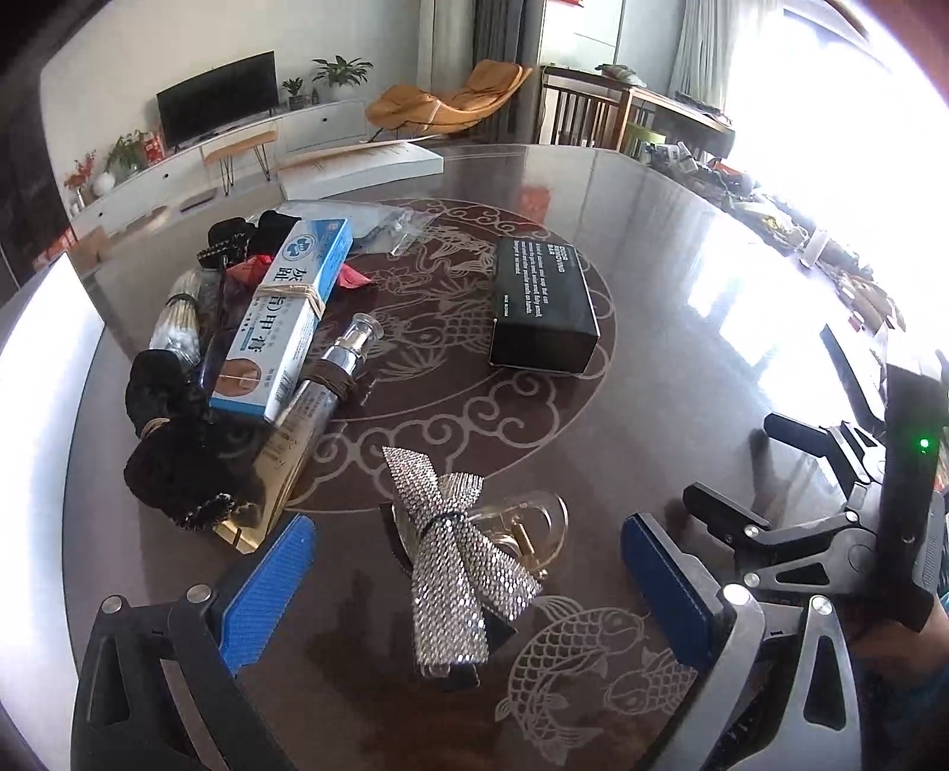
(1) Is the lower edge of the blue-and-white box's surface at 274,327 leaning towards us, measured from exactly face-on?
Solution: yes
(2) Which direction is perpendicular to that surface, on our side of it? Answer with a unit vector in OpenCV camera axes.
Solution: x=0.05, y=-0.43, z=-0.90
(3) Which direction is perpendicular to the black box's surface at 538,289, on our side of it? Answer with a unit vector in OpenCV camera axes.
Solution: x=0.07, y=-0.63, z=-0.77
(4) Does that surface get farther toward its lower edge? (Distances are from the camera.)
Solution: no
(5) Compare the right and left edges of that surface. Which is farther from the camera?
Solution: right
